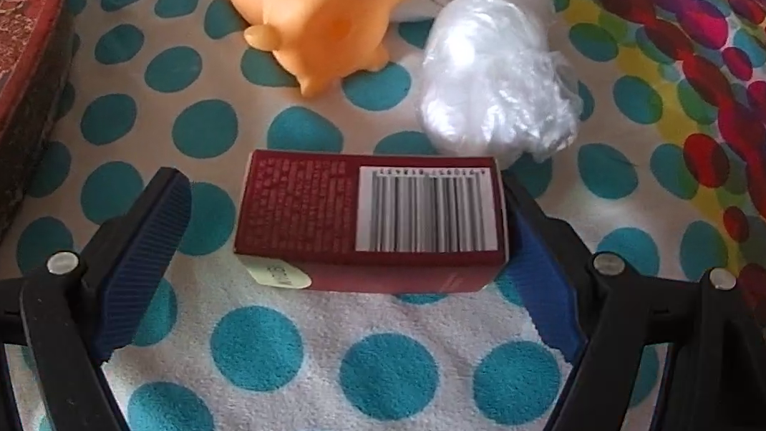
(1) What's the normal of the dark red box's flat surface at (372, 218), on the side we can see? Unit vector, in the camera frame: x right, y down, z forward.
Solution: (0.05, -0.29, -0.95)
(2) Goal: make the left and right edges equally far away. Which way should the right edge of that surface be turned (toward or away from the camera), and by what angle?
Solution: Turn it 2° toward the camera
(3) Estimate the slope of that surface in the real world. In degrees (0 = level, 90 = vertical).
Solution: 6°
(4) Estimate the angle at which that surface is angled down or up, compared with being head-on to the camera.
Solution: 17° up
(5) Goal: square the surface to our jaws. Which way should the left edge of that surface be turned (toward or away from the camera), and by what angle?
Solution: Turn it 3° toward the camera
